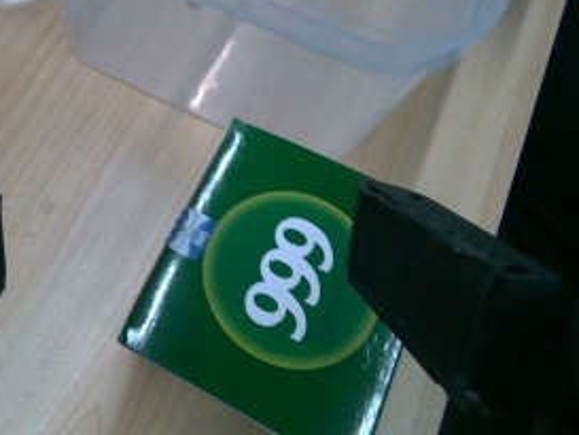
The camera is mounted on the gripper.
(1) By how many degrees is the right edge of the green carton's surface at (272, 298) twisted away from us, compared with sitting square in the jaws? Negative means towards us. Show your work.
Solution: Normal (right, down, forward): [0.27, -0.29, -0.92]
Line between the fingertips: [0.94, -0.01, 0.33]
Result: -3
